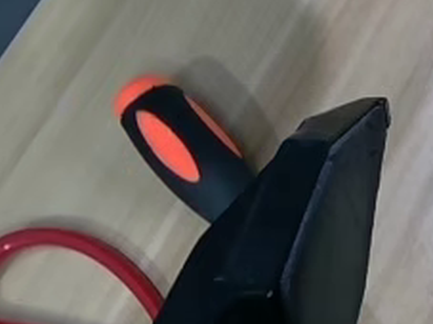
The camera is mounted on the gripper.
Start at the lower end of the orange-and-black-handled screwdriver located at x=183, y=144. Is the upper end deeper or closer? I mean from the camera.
deeper
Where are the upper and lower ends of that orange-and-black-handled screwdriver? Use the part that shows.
x=130, y=82 and x=234, y=204
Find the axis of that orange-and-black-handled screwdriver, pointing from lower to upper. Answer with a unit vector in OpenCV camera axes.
(-0.59, -0.73, 0.35)
